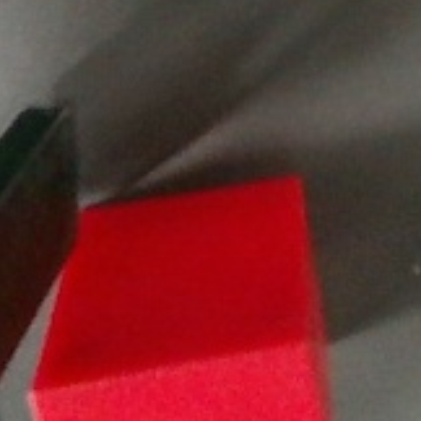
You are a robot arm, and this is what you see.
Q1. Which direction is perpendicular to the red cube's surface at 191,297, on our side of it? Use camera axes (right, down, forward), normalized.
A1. (-0.19, -0.83, -0.53)

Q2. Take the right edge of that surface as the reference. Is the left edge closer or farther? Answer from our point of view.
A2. farther

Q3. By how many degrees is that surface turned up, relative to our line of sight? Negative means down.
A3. 54

